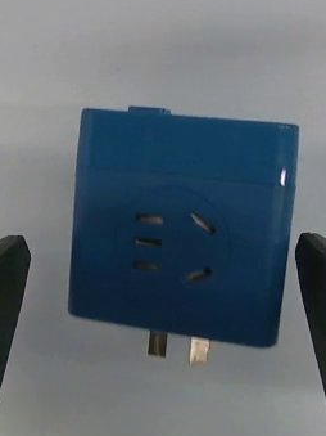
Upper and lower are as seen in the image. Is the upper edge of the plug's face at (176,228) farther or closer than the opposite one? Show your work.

Normal (right, down, forward): x=-0.21, y=0.15, z=-0.97
Result: closer

